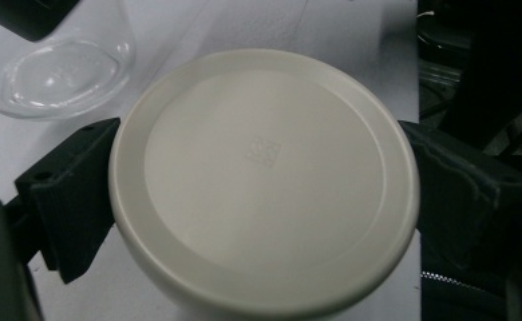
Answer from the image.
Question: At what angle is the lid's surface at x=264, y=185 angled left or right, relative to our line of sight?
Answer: 6 degrees right.

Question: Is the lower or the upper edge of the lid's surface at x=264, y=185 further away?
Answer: Upper.

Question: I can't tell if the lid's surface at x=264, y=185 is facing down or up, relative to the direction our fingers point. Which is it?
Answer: Up.

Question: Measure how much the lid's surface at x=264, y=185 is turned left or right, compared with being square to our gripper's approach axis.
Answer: 1 degree right.

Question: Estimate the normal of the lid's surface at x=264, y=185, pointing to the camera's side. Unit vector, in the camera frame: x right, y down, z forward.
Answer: x=0.08, y=-0.46, z=-0.88

